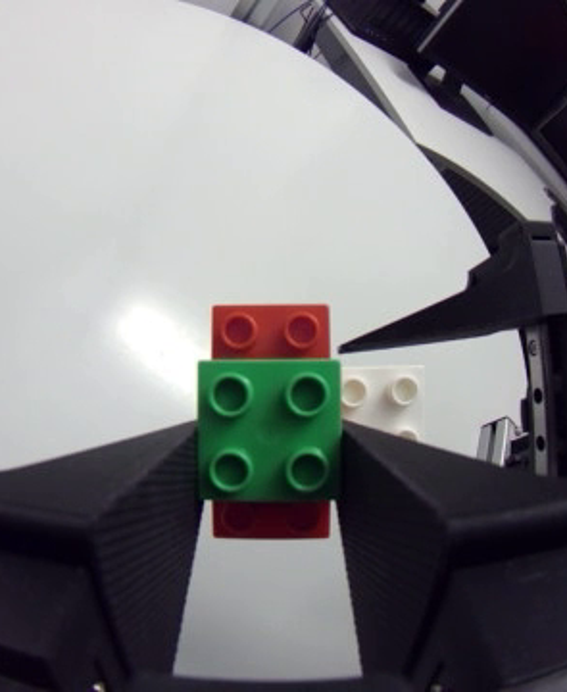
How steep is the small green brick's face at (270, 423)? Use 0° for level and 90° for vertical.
31 degrees.
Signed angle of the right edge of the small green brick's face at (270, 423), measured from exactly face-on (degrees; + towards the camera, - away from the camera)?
0
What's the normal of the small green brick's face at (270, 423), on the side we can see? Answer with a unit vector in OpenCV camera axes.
(0.03, -0.27, -0.96)
